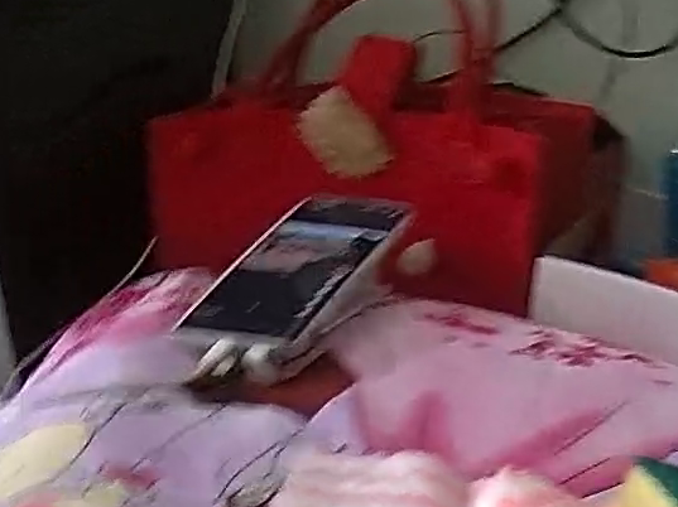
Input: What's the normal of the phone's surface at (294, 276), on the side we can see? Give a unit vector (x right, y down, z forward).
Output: x=-0.09, y=-0.85, z=-0.52
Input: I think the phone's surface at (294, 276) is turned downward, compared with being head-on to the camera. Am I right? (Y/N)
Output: N
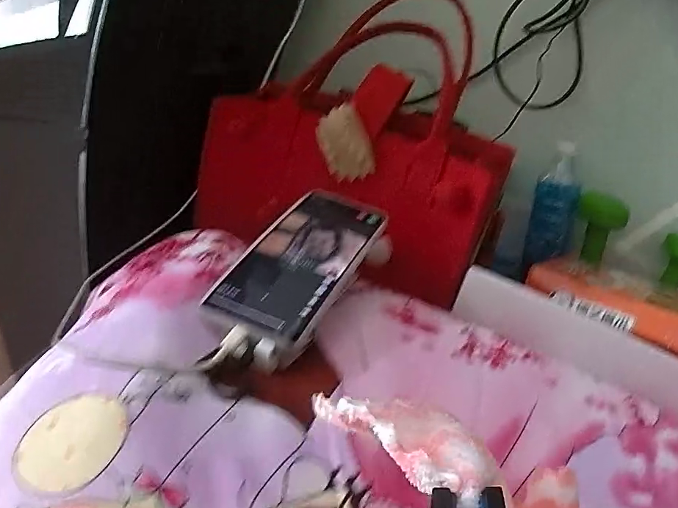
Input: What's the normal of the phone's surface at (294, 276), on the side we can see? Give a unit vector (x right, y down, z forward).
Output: x=0.11, y=-0.77, z=-0.63
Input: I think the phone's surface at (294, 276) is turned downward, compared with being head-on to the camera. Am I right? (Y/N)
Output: N
